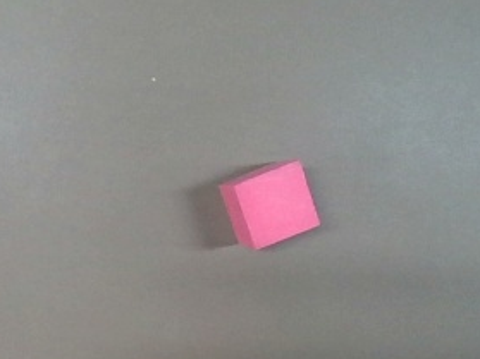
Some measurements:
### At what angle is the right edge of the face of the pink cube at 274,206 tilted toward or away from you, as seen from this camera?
16° away from me.

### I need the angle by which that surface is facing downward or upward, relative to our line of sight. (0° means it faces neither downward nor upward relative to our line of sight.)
2° downward.

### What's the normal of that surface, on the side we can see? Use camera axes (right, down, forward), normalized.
[0.23, 0.00, -0.97]

